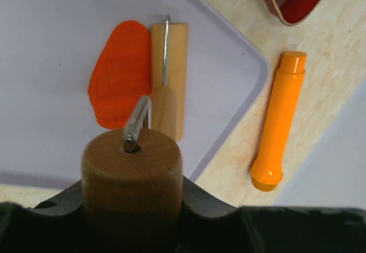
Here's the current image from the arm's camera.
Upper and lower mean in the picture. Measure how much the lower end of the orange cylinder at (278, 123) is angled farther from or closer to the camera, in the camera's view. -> farther from the camera by 34°
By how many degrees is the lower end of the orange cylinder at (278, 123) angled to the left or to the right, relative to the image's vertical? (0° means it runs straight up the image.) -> to the left by 13°
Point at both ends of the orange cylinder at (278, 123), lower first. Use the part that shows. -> (262, 190) and (295, 51)
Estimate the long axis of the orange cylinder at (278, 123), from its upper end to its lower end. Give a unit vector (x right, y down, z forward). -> (0.03, 0.83, 0.56)
